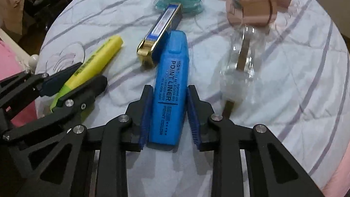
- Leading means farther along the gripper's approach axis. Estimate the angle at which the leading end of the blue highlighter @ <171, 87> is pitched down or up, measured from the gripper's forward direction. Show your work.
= Ends: upper <178, 30>; lower <163, 144>
Axis, lower to upper (right, down, forward): x=0.12, y=-0.96, z=0.26
Fingers: x=-0.04, y=-0.54, z=0.84
Result: 43° up
